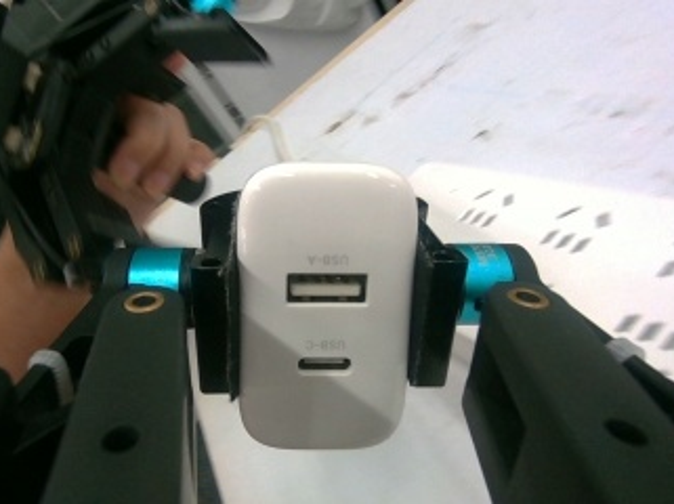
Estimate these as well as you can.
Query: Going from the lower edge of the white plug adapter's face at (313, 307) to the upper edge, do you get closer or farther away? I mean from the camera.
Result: closer
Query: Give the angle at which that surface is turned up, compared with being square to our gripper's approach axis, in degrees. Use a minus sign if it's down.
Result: 6
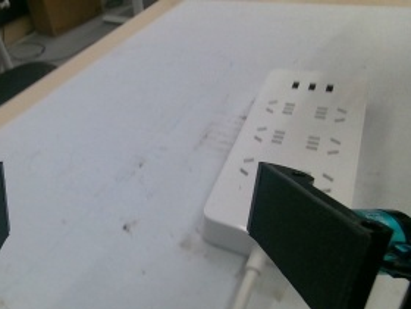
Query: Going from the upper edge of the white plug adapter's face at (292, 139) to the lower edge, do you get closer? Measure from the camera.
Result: yes
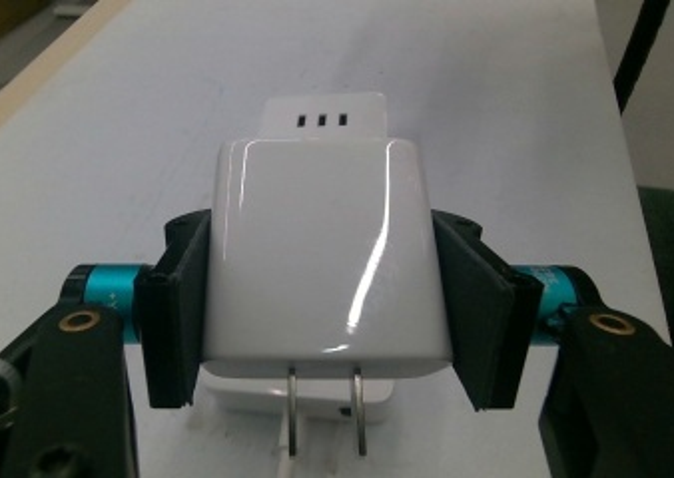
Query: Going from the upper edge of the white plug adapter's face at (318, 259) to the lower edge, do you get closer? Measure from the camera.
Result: yes
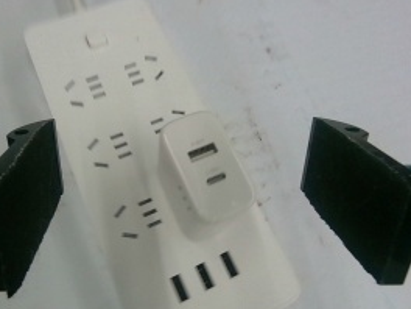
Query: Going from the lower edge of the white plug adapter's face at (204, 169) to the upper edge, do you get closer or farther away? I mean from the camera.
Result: farther away
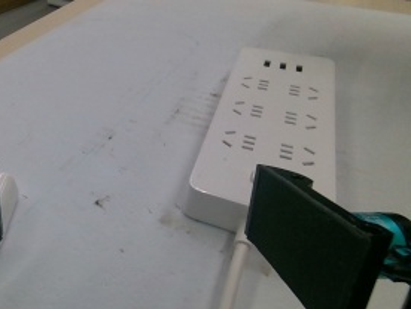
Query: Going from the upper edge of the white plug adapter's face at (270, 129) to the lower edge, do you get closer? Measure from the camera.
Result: yes
